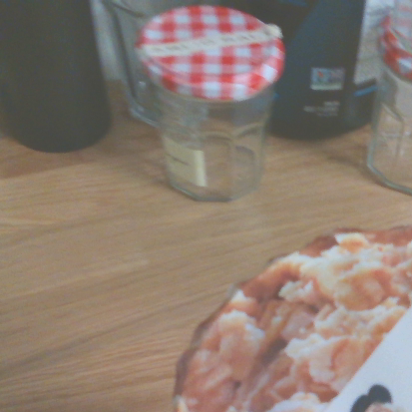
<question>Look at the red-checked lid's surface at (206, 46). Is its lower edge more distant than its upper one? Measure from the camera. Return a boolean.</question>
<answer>False</answer>
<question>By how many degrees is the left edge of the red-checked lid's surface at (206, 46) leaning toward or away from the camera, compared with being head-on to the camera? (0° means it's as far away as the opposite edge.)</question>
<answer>Toward the camera by 4°</answer>
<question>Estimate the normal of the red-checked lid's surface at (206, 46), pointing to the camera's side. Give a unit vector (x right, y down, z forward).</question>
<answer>[0.03, -0.69, -0.72]</answer>
